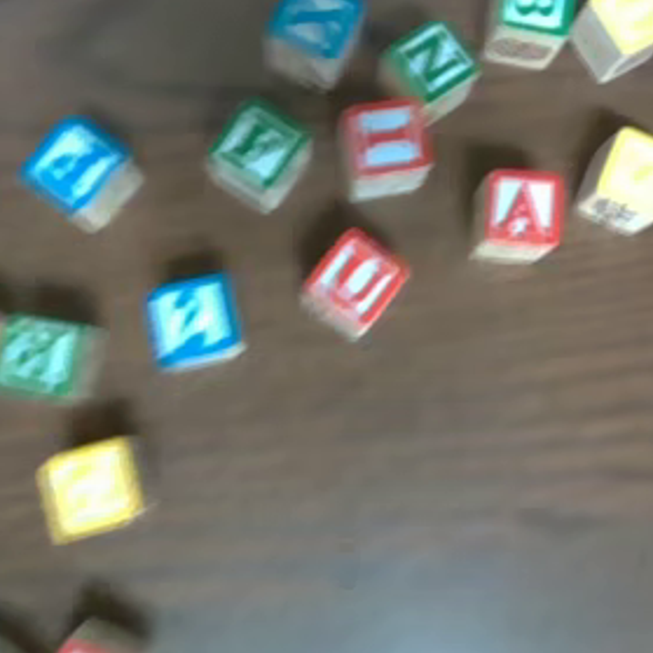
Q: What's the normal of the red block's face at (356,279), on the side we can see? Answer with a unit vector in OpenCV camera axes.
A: x=0.00, y=-0.08, z=-1.00
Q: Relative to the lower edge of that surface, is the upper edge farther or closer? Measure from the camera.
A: Farther.
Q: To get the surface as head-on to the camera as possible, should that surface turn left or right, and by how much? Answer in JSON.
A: {"turn": "left", "degrees": 2}
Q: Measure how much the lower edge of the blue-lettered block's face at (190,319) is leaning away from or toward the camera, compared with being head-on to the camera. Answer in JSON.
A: {"direction": "toward", "degrees": 7}
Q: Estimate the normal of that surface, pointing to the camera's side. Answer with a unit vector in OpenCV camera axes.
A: x=0.03, y=-0.12, z=-0.99
